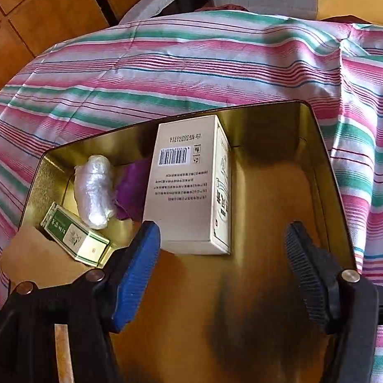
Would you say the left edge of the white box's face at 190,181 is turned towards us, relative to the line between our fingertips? nope
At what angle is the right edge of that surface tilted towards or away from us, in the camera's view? towards by 22°
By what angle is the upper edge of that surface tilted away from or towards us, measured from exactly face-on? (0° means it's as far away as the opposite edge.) away by 26°
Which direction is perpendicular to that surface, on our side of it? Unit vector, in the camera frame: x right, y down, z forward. [-0.34, -0.38, -0.86]
